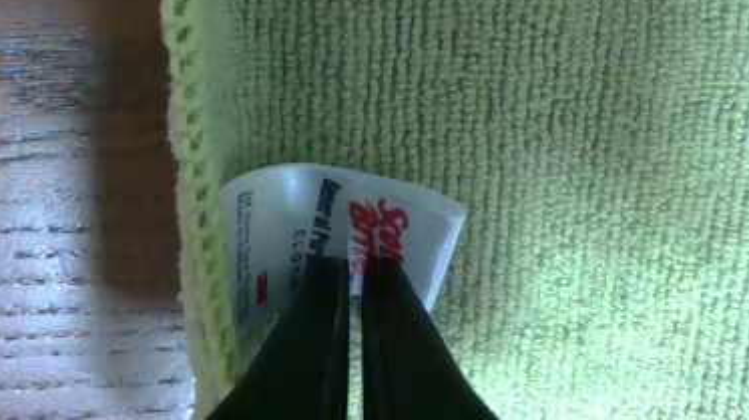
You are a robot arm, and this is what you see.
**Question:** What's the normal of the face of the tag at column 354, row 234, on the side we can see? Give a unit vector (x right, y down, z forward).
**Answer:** [0.08, 0.38, -0.92]

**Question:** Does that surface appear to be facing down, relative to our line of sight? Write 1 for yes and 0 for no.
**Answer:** 1

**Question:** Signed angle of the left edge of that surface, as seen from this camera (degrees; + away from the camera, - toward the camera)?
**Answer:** -4

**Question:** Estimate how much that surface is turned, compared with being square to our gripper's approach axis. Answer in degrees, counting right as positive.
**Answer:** 3

